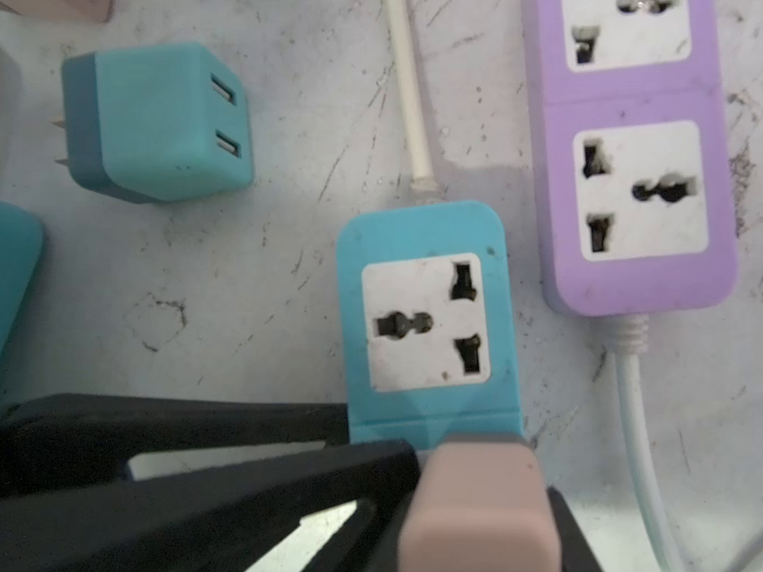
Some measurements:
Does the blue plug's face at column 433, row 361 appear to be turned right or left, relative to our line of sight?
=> left
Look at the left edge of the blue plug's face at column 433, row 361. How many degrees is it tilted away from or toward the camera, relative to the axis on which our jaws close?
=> 5° away
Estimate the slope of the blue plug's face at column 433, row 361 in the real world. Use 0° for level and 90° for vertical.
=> 0°
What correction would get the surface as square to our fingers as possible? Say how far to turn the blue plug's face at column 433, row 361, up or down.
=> turn it 29° down
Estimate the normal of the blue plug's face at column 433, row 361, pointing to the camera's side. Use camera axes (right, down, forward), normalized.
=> [-0.32, -0.06, -0.95]
